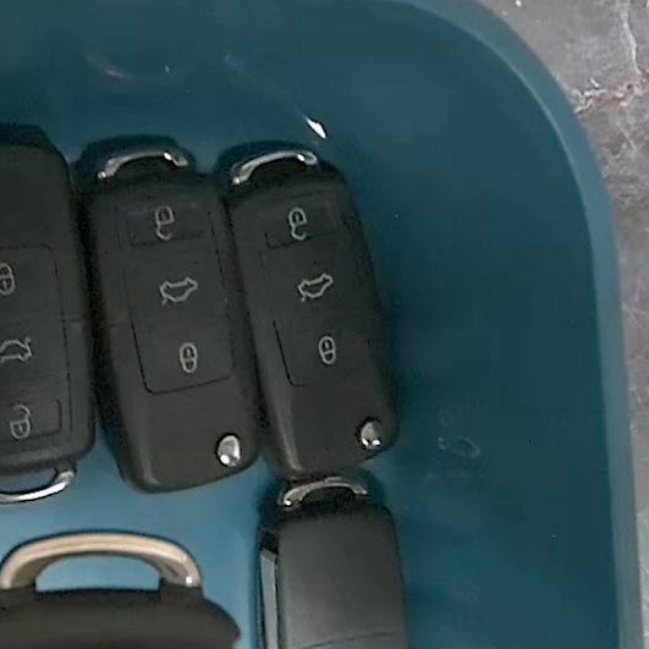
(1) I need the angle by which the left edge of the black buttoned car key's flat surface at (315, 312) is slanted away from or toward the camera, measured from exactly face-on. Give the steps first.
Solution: Normal (right, down, forward): [0.47, -0.04, -0.88]
Result: 27° toward the camera
